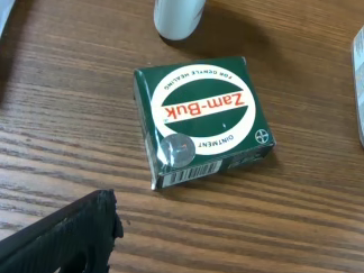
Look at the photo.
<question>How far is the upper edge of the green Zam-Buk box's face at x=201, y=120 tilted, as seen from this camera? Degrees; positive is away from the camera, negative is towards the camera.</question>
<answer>25</answer>
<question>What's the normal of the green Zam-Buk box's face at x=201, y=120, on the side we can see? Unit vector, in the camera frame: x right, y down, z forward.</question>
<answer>x=0.08, y=-0.39, z=-0.92</answer>
